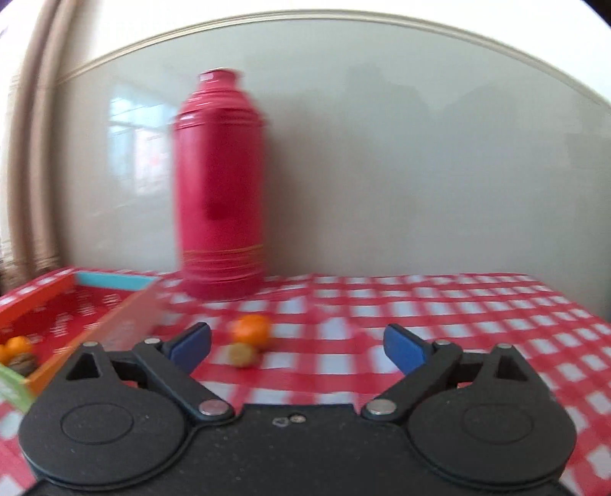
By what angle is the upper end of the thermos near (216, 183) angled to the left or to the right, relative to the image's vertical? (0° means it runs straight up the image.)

3 degrees to the left

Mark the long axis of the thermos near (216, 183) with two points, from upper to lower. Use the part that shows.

(216, 68) and (226, 300)

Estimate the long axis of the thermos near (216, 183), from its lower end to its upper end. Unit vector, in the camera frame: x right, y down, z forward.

[-0.01, -0.97, -0.25]

